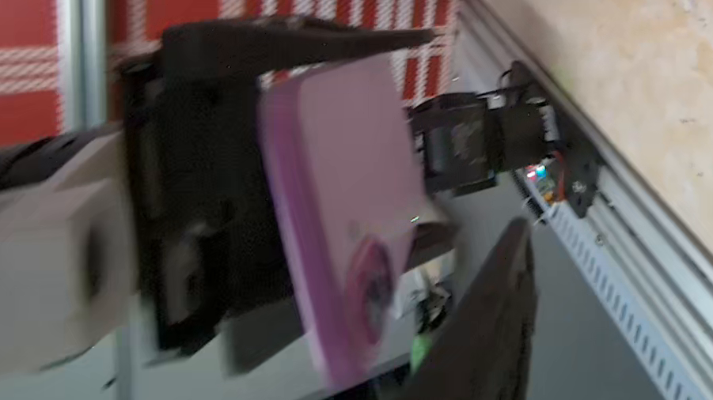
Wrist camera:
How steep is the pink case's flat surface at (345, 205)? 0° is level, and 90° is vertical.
28°
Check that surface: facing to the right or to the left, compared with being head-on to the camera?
Right
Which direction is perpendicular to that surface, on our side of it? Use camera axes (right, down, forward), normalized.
(0.92, -0.27, -0.28)
